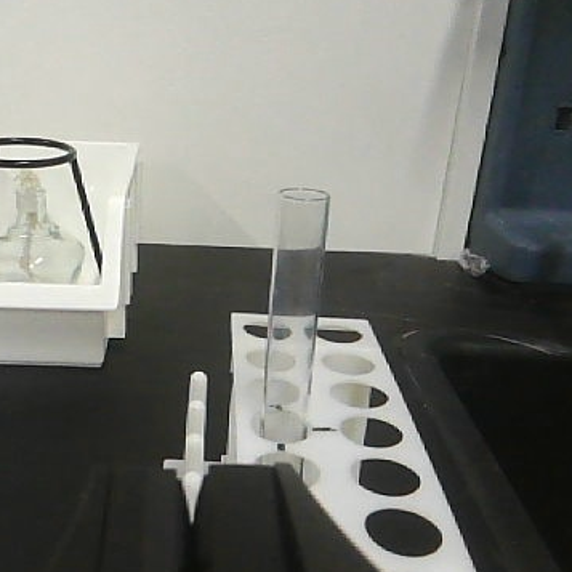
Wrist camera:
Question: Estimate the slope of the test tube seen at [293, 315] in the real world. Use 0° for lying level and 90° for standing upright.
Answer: 82°

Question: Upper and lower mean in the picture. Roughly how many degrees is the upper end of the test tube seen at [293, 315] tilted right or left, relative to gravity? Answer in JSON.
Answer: {"direction": "left", "degrees": 1}

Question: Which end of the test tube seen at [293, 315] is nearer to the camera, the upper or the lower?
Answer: upper

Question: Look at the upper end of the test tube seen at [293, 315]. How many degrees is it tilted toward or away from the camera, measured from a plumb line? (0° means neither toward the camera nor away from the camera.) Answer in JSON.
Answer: {"direction": "toward", "degrees": 8}

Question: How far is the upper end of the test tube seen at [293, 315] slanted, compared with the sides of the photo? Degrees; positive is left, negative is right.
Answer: -5

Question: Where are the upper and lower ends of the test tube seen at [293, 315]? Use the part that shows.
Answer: [304, 187] and [283, 443]

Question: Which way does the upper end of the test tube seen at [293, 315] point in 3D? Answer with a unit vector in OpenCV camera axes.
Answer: (0.06, -0.87, -0.49)

